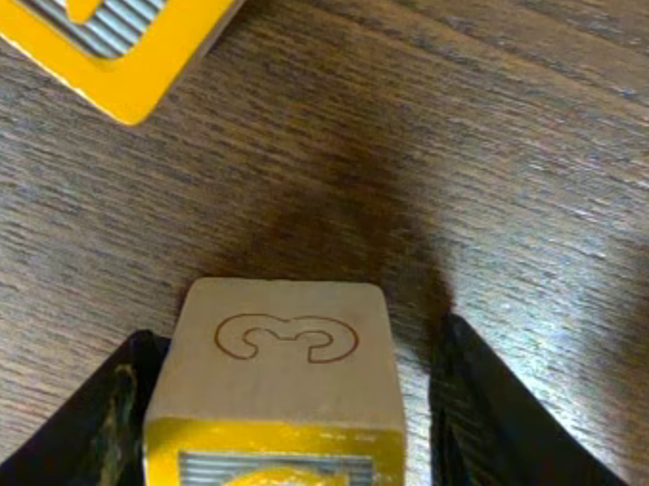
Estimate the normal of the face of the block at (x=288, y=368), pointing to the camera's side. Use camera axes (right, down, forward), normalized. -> (0.04, -0.85, -0.52)
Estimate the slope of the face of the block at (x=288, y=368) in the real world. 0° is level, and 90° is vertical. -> 85 deg.
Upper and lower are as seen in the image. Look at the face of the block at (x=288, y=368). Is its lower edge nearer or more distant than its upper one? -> Nearer.
